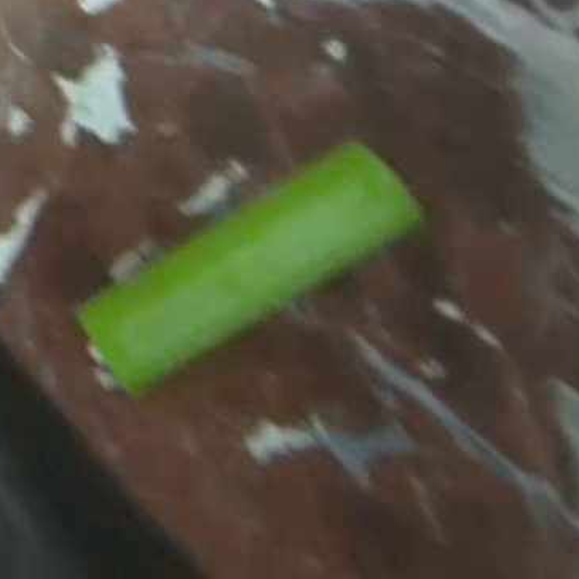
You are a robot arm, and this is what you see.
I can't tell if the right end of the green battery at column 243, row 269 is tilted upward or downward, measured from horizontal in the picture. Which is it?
upward
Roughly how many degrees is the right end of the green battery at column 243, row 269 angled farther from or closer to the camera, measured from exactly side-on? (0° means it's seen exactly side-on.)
1 degree farther from the camera
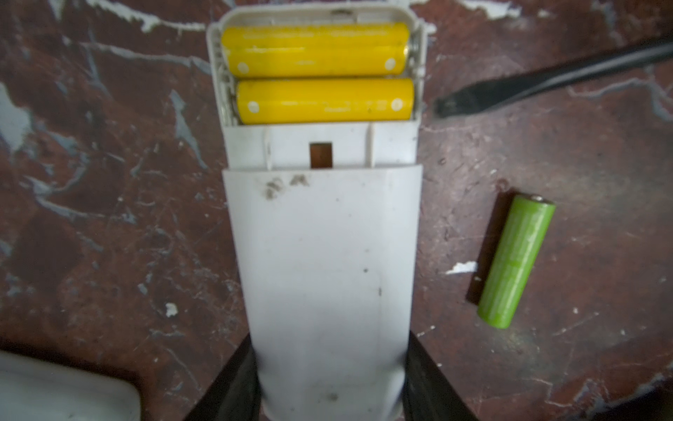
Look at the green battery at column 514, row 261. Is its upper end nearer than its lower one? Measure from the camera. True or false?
true
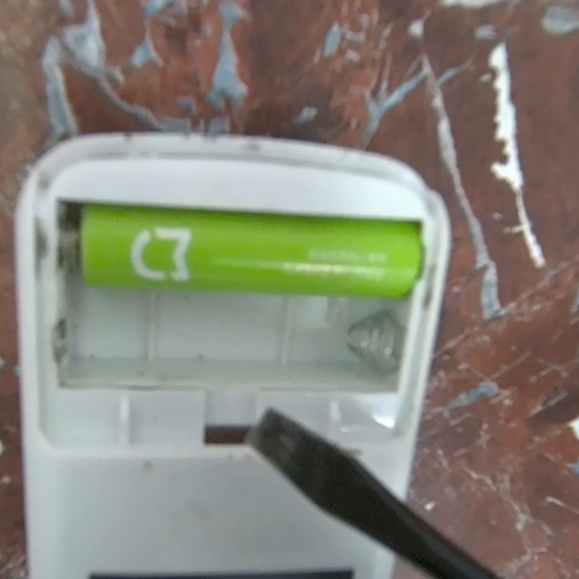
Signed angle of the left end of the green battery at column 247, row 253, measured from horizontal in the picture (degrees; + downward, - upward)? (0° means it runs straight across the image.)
-3
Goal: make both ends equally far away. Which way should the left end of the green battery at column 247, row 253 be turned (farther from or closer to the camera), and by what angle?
turn it 12 degrees farther from the camera
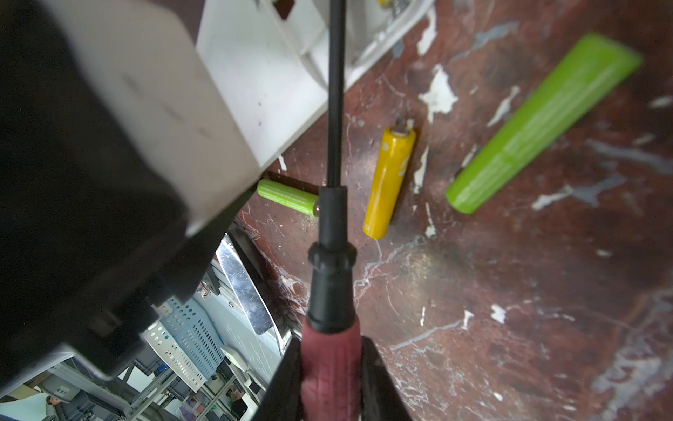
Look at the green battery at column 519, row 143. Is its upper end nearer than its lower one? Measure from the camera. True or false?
true
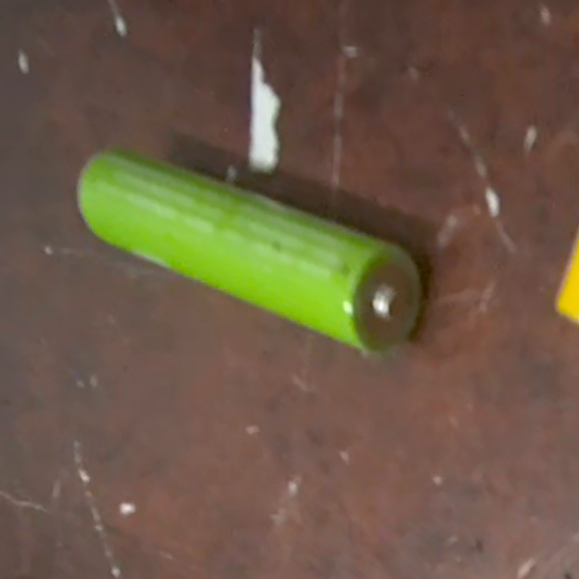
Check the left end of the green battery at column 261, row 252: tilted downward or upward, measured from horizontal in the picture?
upward
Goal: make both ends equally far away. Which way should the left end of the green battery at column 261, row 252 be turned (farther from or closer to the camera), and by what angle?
turn it 48 degrees closer to the camera
